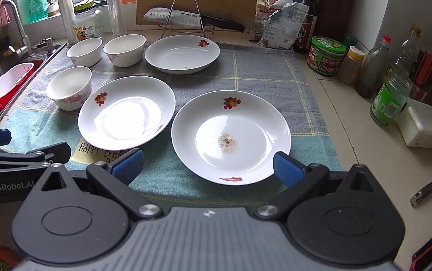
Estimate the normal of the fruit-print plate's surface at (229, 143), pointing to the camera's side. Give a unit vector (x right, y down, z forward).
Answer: [0.04, -0.62, -0.79]
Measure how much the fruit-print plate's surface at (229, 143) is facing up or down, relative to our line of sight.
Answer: 36 degrees up.
